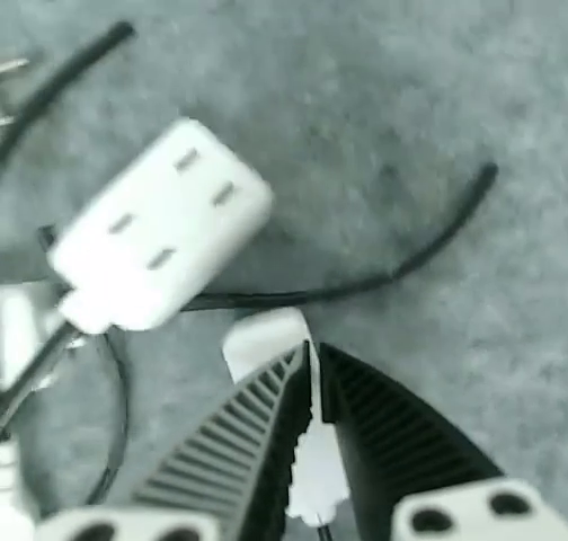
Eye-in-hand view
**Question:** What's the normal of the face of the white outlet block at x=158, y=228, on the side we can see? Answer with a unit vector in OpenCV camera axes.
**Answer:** (-0.10, 0.05, -0.99)

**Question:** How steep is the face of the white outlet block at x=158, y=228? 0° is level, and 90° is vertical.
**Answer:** 4 degrees.

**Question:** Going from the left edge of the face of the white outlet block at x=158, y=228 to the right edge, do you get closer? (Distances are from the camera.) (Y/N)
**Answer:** Y

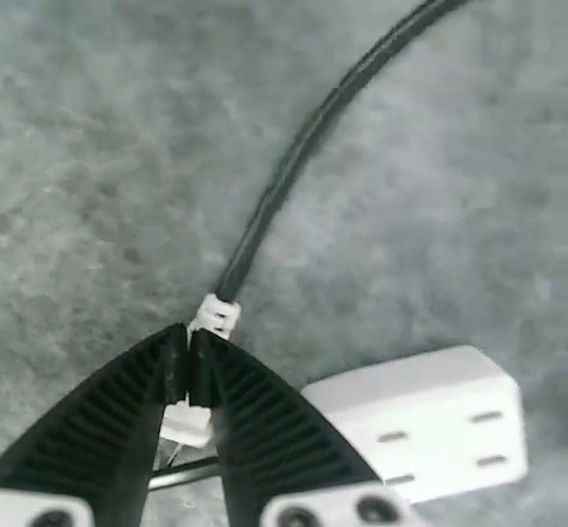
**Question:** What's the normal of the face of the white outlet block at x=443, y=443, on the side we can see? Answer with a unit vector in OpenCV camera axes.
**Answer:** (0.09, 0.27, -0.96)

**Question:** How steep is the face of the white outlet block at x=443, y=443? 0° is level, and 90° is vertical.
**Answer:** 5 degrees.

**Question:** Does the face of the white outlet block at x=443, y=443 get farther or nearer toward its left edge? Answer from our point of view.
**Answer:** Nearer.

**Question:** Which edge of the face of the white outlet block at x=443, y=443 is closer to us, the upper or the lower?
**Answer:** Upper.

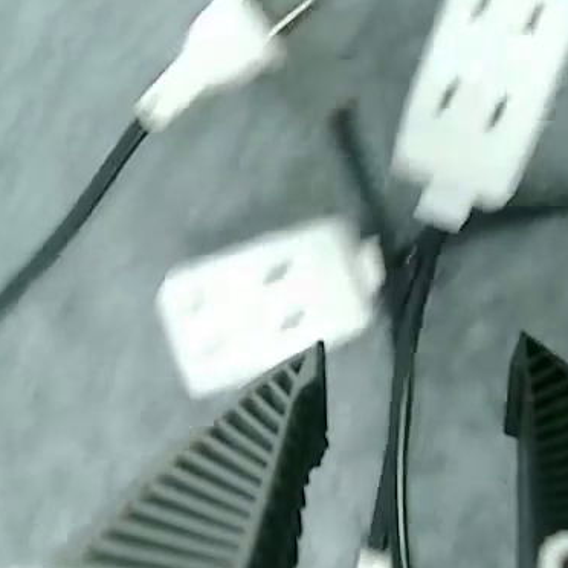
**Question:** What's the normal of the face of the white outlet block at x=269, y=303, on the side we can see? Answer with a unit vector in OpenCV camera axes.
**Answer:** (-0.35, 0.07, -0.93)

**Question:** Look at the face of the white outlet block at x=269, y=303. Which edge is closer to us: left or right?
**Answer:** Right.

